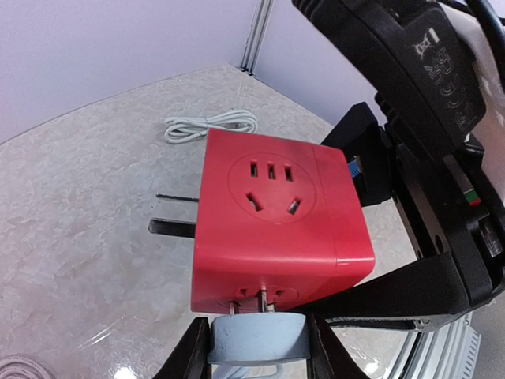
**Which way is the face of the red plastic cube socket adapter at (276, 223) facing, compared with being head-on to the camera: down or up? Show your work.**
Normal (right, down, forward): [0.18, -0.63, -0.76]
Result: up

